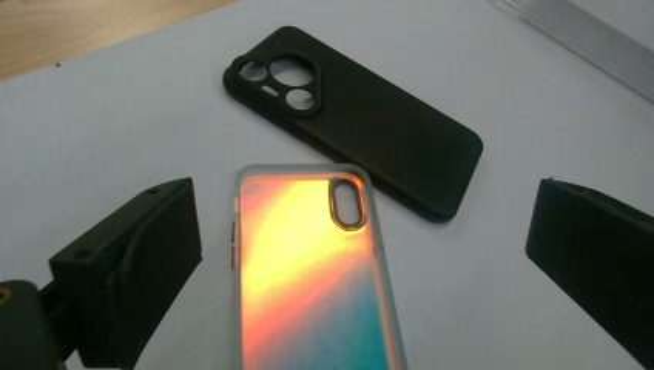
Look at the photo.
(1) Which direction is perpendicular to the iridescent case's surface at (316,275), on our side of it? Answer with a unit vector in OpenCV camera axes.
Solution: (0.19, -0.46, -0.87)
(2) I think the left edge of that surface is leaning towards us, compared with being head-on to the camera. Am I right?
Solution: yes
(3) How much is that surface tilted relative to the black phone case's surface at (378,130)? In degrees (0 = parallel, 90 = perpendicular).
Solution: 1°
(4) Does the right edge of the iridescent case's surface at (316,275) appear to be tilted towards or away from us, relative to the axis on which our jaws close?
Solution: away
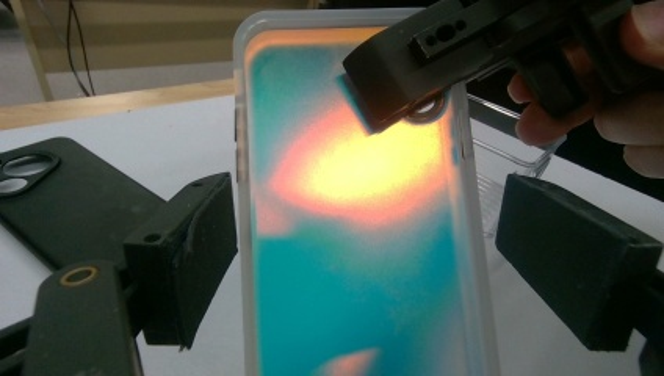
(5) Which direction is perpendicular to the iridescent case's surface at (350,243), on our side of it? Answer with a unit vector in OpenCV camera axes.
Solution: (0.03, -0.22, -0.98)
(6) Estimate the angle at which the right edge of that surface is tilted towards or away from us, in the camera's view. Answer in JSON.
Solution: {"direction": "away", "degrees": 5}
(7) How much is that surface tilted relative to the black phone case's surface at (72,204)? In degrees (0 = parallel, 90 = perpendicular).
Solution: 41°
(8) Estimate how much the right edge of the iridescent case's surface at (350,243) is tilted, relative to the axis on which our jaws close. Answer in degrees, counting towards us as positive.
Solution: -2
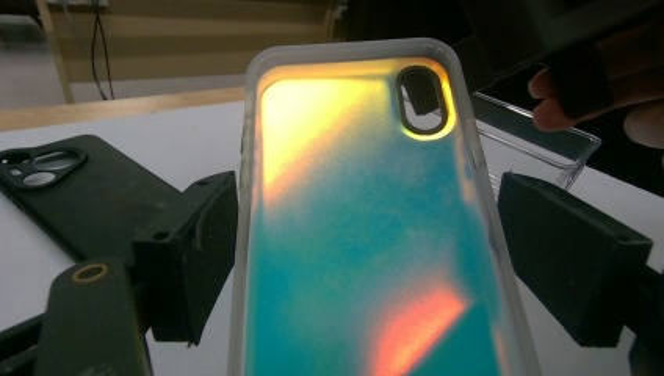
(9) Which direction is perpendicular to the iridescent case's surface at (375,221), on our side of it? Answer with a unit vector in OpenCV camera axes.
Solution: (-0.06, -0.36, -0.93)
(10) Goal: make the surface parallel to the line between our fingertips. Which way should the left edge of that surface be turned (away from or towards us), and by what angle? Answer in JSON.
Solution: {"turn": "towards", "degrees": 3}
